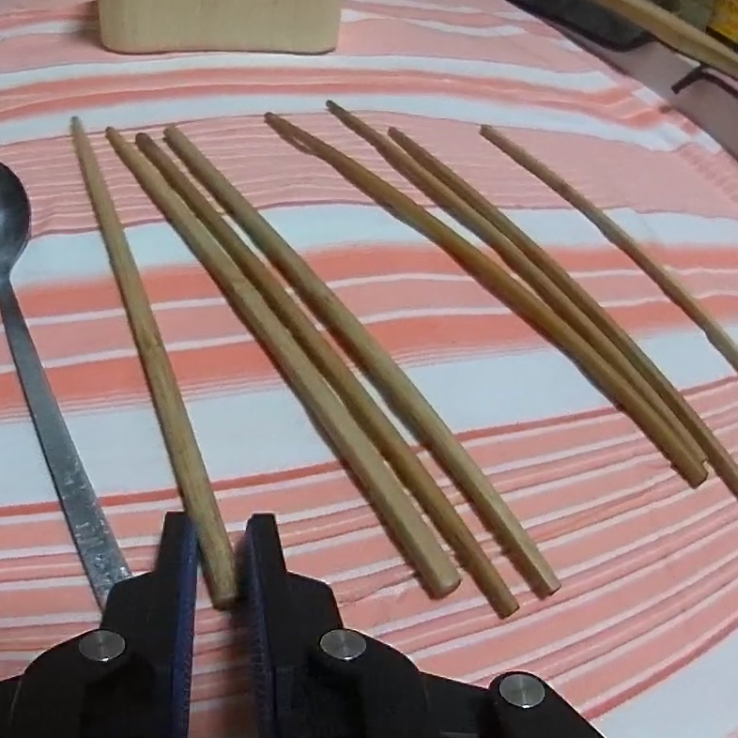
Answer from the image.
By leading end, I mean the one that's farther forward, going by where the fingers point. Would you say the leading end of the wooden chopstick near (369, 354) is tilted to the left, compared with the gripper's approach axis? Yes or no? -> Yes.
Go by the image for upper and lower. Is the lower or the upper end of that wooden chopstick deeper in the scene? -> The upper end.
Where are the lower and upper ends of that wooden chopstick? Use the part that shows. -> (553, 592) and (164, 131)
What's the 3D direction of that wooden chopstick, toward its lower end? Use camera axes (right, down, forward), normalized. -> (0.57, 0.69, -0.45)
